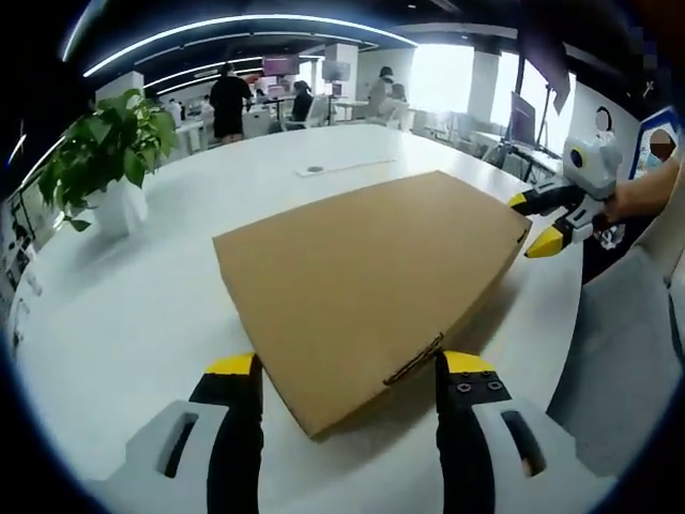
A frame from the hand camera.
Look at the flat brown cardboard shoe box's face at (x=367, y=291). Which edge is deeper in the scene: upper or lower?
upper
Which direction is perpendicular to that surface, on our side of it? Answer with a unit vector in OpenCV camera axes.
x=0.03, y=-0.74, z=-0.68
